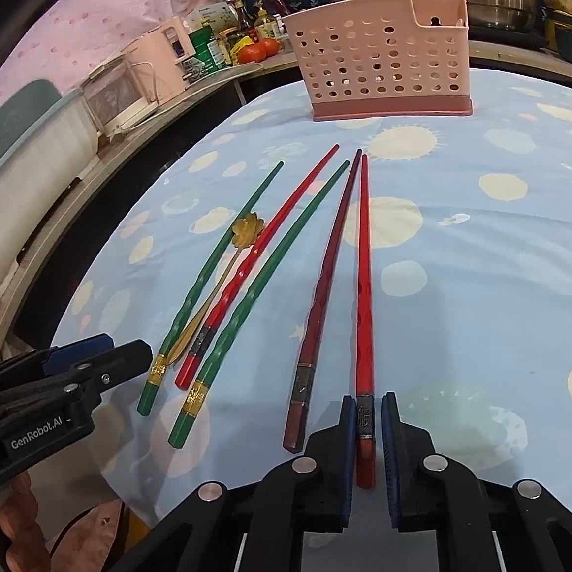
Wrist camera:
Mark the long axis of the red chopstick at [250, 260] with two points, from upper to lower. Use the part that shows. [338, 145] and [179, 388]
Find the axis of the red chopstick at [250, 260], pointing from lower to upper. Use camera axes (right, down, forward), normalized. x=0.43, y=-0.78, z=0.44
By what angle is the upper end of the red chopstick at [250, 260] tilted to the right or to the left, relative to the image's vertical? to the right by 33 deg
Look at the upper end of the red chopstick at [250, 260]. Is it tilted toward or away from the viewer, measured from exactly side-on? away from the viewer
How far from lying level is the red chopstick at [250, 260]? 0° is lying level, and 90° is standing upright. 1 deg
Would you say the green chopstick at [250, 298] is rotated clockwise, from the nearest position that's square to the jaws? yep
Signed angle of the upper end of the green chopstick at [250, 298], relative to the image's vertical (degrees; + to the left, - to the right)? -31
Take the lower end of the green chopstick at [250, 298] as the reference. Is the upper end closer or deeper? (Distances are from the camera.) deeper
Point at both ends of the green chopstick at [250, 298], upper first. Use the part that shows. [348, 161] and [173, 447]
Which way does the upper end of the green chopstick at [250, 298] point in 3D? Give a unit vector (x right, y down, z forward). x=0.47, y=-0.78, z=0.42
